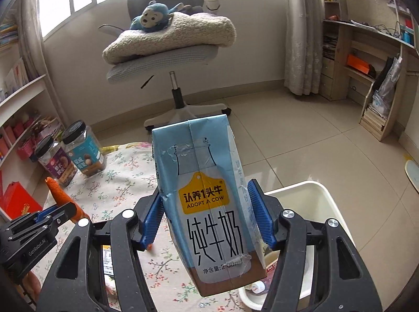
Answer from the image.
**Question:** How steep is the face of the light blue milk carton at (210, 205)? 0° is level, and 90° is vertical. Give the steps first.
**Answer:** Normal (right, down, forward): [0.09, -0.22, -0.97]
Up: [-0.14, -0.71, -0.69]
Result: 36°

